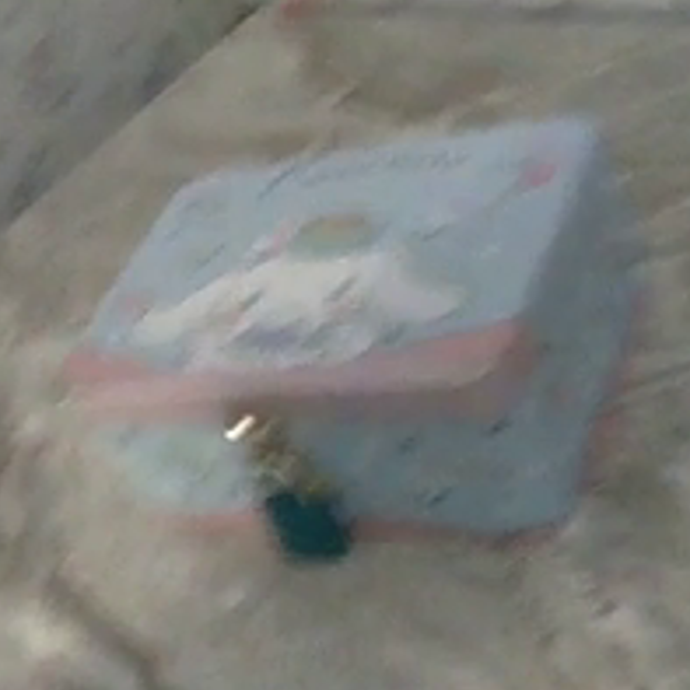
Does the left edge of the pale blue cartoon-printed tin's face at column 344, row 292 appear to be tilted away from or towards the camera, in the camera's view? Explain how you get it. Normal (right, down, forward): (-0.38, -0.72, -0.59)
Result: away
